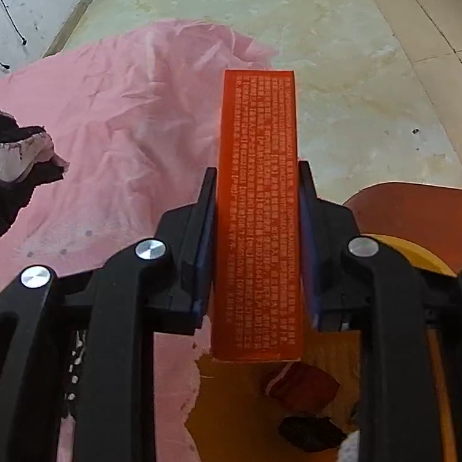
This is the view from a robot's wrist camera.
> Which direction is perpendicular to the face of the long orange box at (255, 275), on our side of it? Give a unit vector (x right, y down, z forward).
(-0.04, -0.13, -0.99)
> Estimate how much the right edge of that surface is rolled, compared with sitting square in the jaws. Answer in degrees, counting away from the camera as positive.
1
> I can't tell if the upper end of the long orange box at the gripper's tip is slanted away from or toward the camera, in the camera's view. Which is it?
Away
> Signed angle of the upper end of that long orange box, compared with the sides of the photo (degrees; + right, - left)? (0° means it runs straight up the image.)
2
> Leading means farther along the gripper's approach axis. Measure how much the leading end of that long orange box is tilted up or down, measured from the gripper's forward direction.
Up by 44°
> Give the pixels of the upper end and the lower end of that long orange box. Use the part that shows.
(261, 70) and (254, 362)
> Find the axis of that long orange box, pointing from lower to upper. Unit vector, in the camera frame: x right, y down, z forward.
(0.05, -0.99, 0.16)
